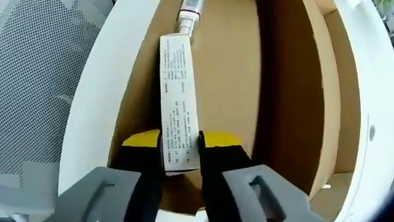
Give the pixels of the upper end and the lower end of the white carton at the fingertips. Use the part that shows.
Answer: (173, 34) and (183, 173)
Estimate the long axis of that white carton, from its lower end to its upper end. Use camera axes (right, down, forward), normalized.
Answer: [-0.11, -0.97, 0.22]
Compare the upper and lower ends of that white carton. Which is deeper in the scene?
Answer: the upper end
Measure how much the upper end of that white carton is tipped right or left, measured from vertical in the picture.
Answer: left by 4°
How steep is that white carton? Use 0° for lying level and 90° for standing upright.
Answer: 5°
